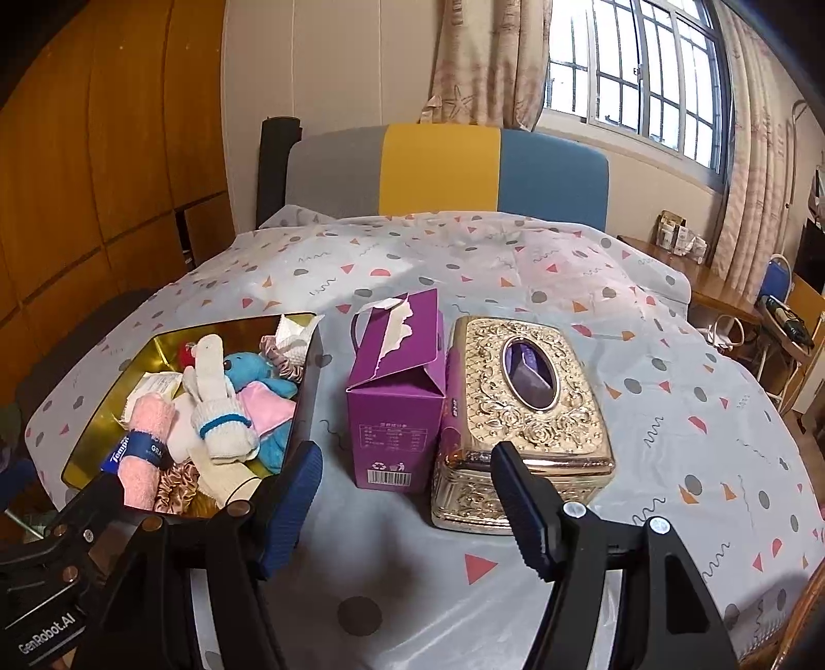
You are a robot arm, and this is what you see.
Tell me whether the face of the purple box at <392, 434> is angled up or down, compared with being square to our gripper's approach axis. Down.
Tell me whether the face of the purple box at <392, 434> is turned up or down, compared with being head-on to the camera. Down.
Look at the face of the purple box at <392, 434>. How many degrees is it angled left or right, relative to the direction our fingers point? Left by 3°.
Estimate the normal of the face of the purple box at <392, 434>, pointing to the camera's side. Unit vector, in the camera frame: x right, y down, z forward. [-0.03, 0.53, -0.85]
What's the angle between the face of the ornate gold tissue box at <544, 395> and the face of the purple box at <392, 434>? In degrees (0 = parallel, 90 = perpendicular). 88°.
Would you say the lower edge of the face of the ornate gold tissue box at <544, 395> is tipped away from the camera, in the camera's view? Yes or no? No.
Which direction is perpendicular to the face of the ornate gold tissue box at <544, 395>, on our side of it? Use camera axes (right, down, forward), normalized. [0.05, -0.83, -0.56]
